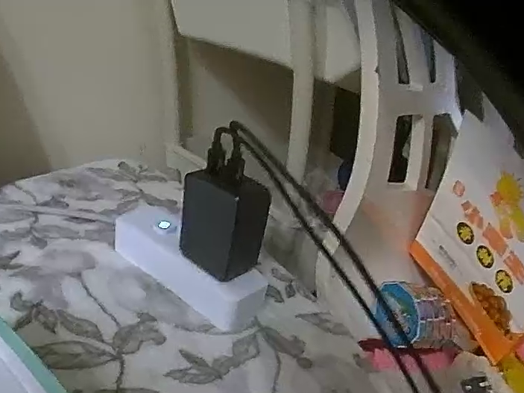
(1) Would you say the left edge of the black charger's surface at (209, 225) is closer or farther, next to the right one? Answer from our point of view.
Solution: farther
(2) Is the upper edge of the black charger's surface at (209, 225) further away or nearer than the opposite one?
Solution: nearer
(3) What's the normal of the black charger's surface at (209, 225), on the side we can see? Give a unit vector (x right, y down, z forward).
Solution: [-0.50, 0.25, -0.83]
